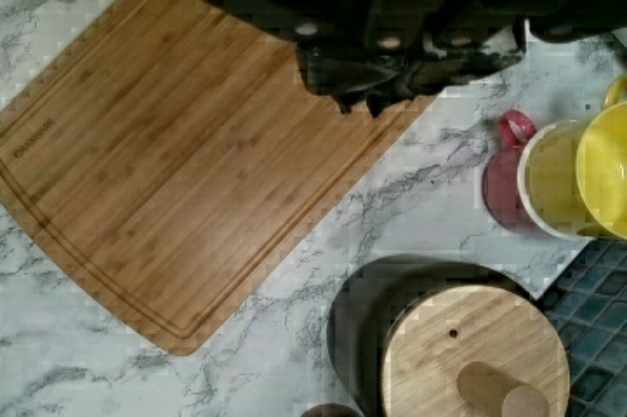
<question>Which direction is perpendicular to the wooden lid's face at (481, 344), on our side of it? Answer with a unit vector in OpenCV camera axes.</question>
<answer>(0.18, -0.09, -0.98)</answer>
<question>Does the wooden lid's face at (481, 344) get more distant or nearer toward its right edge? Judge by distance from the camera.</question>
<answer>More distant.</answer>
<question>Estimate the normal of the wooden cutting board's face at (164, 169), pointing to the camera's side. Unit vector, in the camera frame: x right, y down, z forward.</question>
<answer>(0.14, -0.02, -0.99)</answer>
